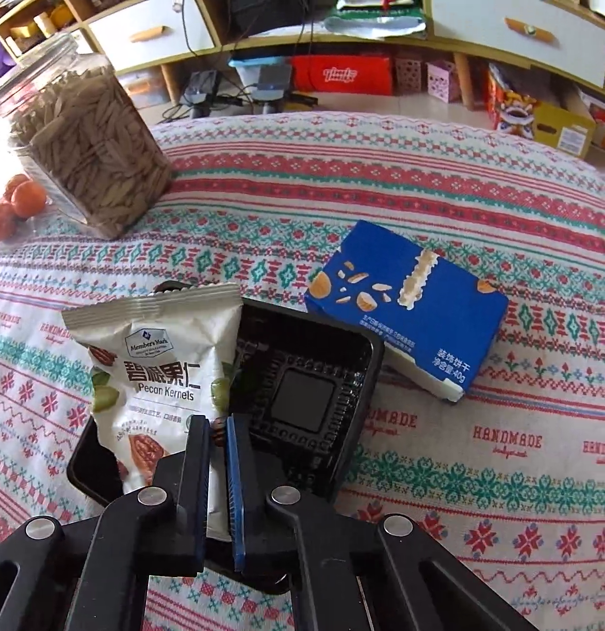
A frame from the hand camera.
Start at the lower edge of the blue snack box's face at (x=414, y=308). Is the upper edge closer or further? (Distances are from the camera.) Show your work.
Normal (right, down, forward): (-0.08, -0.48, -0.88)
Result: Further

